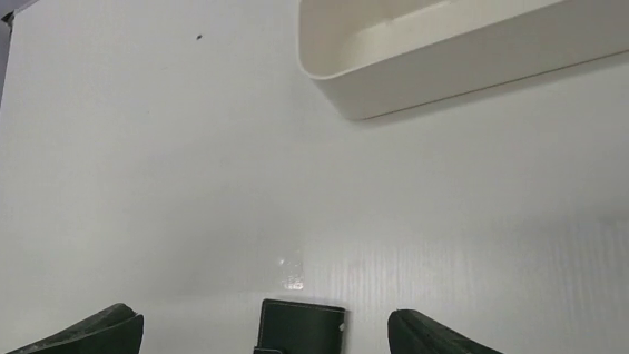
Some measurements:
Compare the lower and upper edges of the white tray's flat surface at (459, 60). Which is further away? Lower.
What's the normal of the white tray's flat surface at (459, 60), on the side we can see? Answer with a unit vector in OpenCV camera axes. [0.01, 0.91, -0.41]
